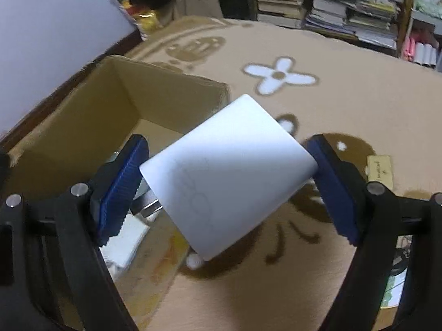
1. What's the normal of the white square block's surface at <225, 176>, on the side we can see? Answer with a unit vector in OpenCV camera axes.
[-0.03, -0.25, -0.97]
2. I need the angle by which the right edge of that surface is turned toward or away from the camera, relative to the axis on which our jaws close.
1 degree toward.
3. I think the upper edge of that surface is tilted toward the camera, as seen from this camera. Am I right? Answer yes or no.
No.
